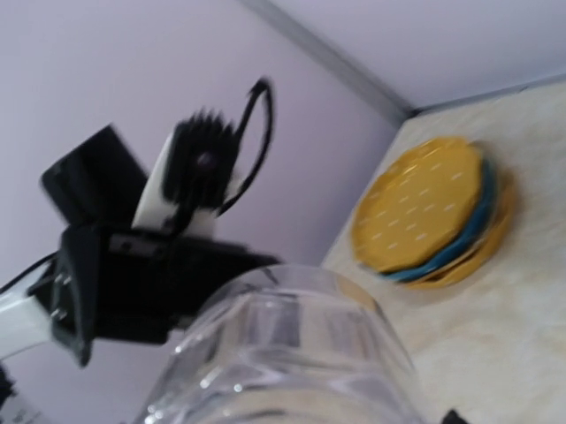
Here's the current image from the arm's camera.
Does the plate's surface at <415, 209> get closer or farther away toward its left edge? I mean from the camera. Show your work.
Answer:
Normal (right, down, forward): [-0.75, -0.56, -0.34]
Result: Farther away
